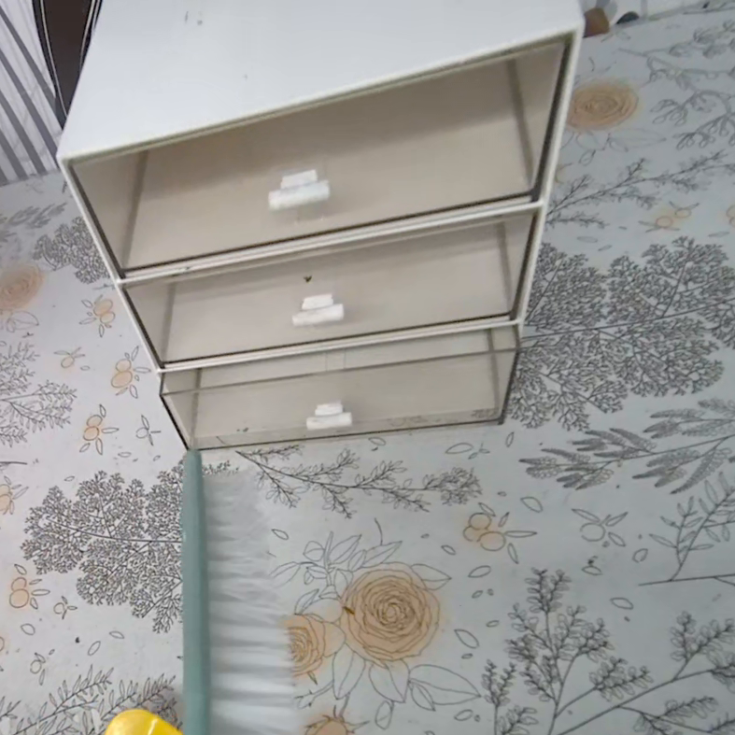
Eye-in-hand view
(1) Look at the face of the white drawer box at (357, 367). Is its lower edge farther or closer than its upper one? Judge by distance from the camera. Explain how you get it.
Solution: Normal (right, down, forward): (0.00, 0.63, -0.78)
Result: farther
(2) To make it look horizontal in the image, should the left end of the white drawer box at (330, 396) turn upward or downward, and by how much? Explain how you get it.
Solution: Ends: left (164, 419); right (517, 370)
Result: turn it up by 8°
